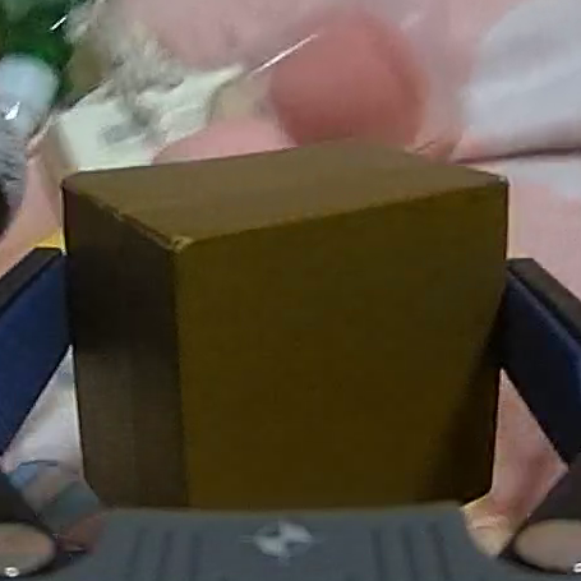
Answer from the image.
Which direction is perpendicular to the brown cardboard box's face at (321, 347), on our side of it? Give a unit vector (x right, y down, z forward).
(0.47, 0.28, -0.84)
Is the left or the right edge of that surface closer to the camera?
left
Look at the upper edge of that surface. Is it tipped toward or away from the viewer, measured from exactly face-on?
toward
